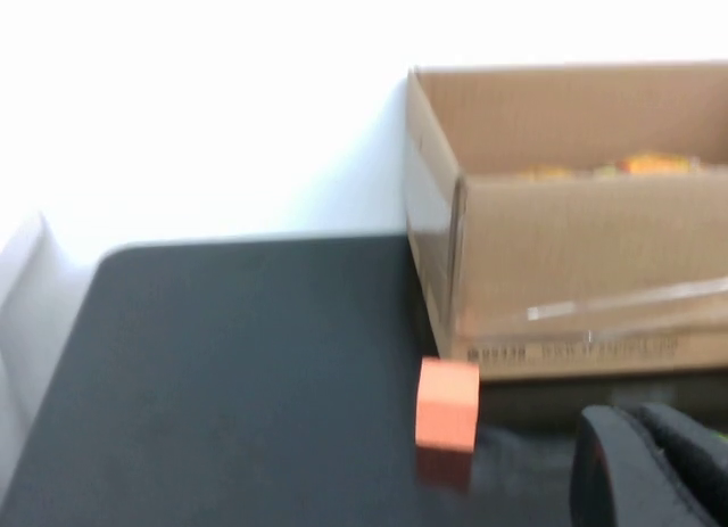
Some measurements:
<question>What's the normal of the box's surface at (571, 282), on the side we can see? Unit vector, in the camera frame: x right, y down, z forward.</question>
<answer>(0.08, 0.55, -0.83)</answer>
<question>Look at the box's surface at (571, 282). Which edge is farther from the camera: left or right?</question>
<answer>right</answer>
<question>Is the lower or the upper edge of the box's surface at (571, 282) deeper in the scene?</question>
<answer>lower</answer>
